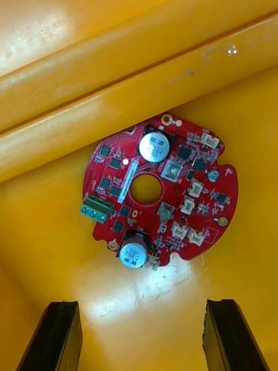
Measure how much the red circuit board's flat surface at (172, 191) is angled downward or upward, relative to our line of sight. 21 degrees down
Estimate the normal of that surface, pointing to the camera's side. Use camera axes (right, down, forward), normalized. [-0.05, 0.33, -0.94]
